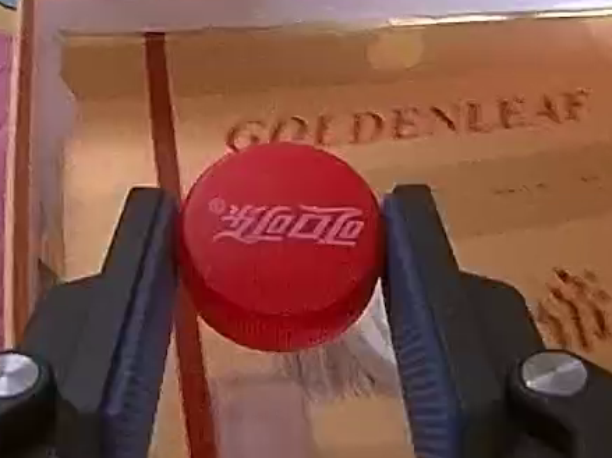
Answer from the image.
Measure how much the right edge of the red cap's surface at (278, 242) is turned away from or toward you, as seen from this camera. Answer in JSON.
{"direction": "toward", "degrees": 2}
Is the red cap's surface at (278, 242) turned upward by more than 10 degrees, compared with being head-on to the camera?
Yes.
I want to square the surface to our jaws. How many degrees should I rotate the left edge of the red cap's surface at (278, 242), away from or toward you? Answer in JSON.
{"turn": "toward", "degrees": 2}
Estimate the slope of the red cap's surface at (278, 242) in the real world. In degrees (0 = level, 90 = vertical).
9 degrees.
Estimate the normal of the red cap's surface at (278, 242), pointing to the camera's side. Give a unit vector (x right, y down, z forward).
x=0.00, y=-0.44, z=-0.90
